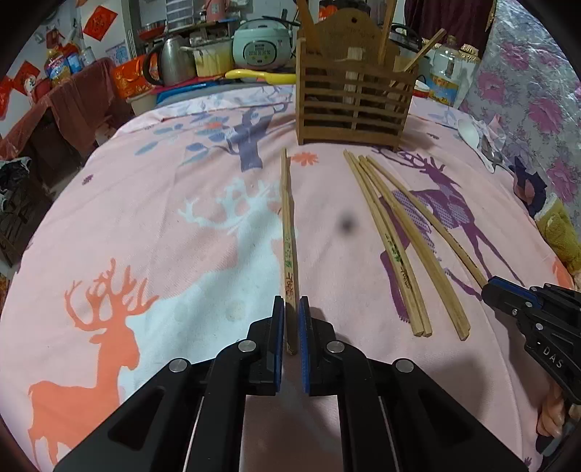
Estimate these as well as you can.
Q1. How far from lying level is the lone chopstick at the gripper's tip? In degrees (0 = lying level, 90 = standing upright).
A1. 0°

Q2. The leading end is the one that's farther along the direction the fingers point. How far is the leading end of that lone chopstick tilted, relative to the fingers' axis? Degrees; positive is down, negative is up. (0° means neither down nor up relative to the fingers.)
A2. -38

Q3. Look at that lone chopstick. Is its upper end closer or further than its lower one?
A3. further

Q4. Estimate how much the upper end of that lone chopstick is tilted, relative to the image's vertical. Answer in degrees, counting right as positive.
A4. -3

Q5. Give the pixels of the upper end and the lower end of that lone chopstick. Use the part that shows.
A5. (284, 148) and (294, 354)

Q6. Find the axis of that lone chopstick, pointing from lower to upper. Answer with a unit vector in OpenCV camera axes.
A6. (-0.04, -0.77, 0.64)

